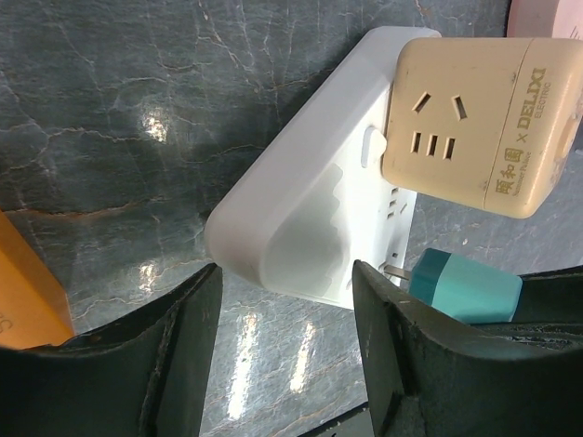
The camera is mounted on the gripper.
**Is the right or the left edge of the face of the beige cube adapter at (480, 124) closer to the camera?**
the right edge

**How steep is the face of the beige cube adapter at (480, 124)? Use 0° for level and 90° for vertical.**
78 deg

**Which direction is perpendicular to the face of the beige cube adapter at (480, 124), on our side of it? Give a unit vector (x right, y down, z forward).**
(-0.67, 0.32, -0.68)

